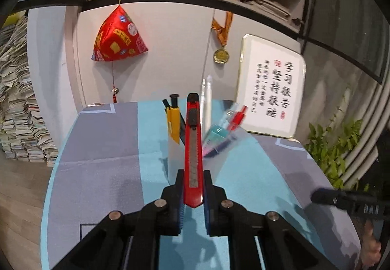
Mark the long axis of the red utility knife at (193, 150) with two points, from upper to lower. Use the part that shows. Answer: (193, 93) and (193, 208)
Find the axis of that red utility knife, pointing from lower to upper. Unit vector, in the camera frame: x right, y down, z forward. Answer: (0.00, -0.78, 0.63)
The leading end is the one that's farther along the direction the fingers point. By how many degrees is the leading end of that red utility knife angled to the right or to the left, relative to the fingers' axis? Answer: 0°
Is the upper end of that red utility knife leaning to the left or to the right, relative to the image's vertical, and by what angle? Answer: 0°
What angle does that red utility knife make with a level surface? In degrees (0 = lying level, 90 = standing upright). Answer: 11°
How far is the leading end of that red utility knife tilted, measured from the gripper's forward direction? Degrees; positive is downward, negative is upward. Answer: -37
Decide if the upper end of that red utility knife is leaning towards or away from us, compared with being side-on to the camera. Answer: Away
